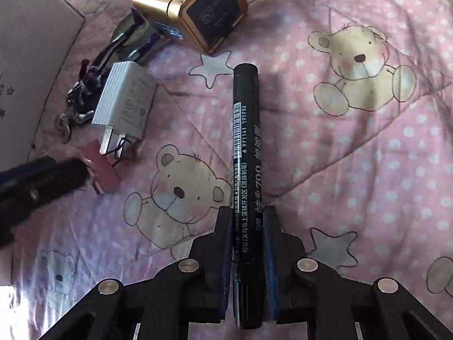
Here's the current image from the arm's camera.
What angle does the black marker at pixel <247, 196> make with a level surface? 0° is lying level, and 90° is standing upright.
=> 2 deg
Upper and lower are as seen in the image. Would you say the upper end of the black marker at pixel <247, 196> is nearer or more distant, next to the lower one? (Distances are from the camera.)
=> more distant
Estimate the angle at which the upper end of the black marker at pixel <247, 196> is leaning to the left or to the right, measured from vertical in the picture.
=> to the left by 1 deg
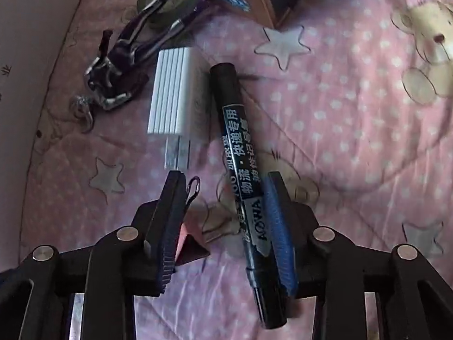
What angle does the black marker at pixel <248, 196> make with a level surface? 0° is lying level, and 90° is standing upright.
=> 2 deg
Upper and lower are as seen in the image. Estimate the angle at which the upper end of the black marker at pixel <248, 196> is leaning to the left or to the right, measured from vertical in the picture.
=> to the left by 11 deg
